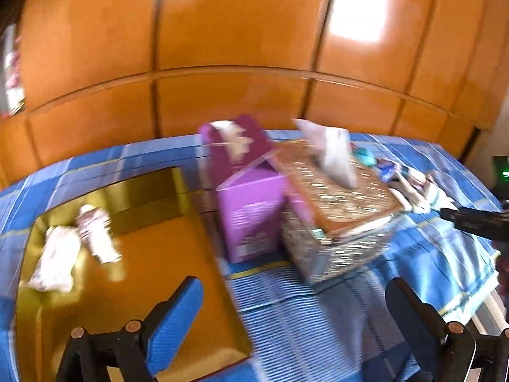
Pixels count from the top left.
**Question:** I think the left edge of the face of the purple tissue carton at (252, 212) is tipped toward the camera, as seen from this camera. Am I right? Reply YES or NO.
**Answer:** YES

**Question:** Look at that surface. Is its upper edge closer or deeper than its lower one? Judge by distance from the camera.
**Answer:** closer

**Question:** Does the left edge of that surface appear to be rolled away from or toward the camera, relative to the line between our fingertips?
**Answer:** toward

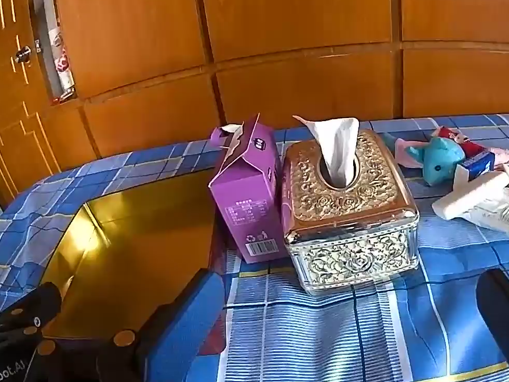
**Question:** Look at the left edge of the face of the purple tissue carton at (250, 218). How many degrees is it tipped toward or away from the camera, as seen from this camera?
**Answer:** 5° away

